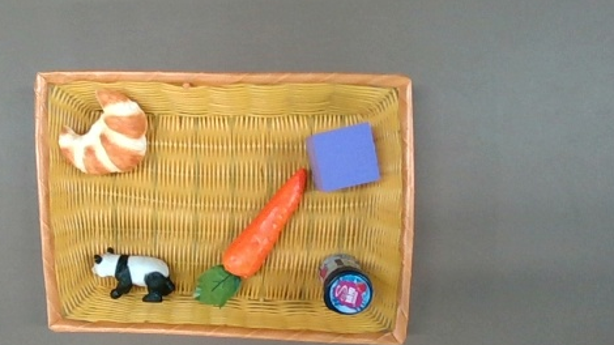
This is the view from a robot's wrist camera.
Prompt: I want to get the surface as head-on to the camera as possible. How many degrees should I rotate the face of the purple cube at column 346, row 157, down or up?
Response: Turn it down by 1°

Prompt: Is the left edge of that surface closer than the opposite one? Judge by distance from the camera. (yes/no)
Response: Yes

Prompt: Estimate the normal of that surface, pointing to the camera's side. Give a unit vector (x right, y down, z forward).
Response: [0.09, 0.00, -1.00]

